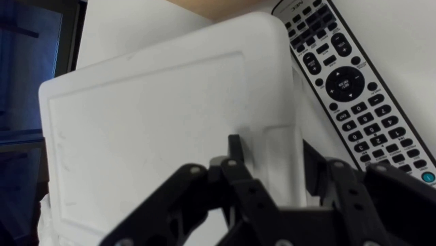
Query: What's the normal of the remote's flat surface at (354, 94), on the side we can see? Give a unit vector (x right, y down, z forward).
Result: (-0.57, 0.06, -0.82)
